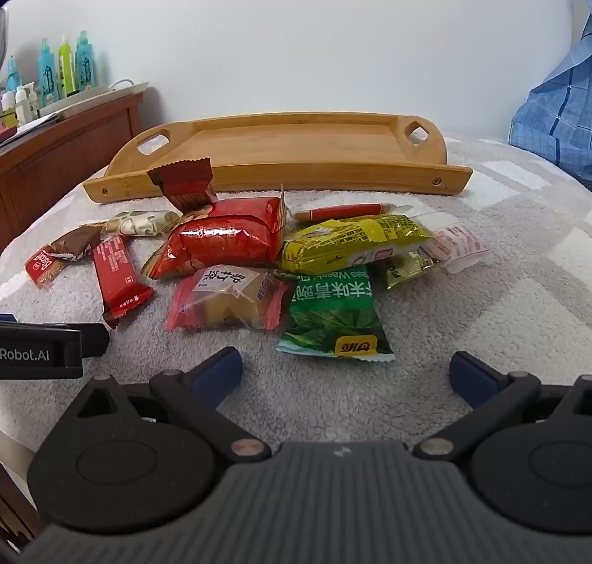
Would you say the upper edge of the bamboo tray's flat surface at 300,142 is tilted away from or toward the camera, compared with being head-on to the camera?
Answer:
Away from the camera.
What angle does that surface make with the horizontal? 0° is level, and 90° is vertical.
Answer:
5 degrees.
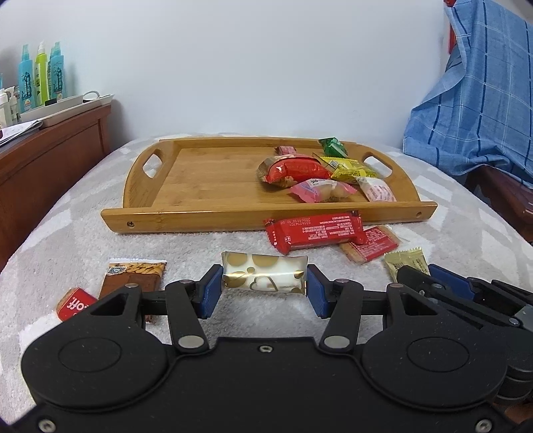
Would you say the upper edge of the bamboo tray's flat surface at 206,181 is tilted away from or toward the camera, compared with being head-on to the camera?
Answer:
Away from the camera.
